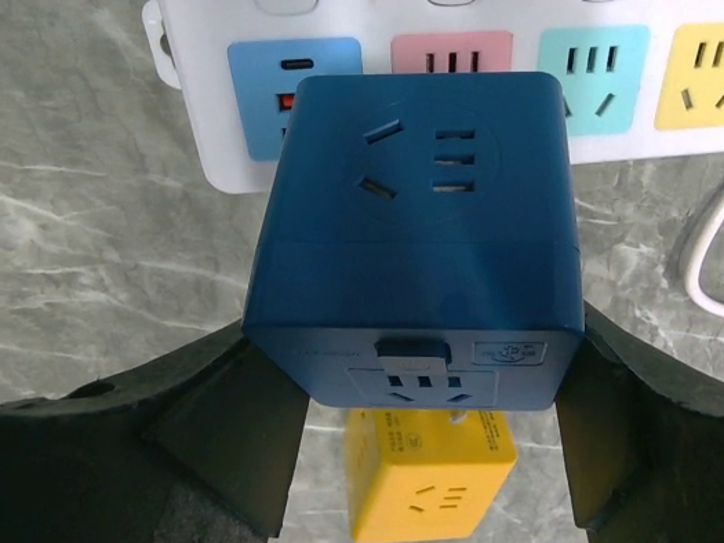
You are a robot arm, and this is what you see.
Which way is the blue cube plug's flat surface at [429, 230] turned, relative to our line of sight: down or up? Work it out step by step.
Normal (right, down, forward): x=-0.20, y=-0.42, z=-0.89
Result: up
